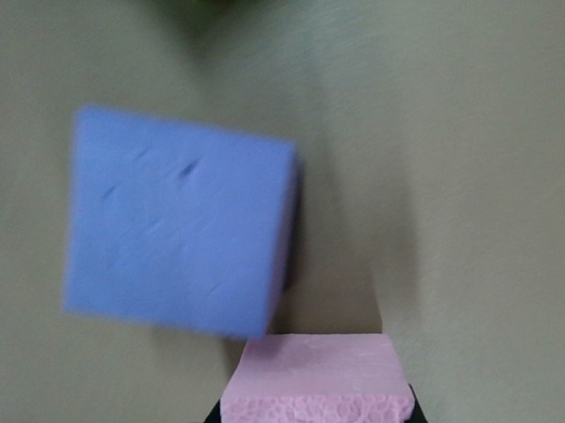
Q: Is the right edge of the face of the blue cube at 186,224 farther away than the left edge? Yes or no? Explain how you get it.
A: Normal (right, down, forward): x=-0.09, y=0.08, z=-0.99
Result: no
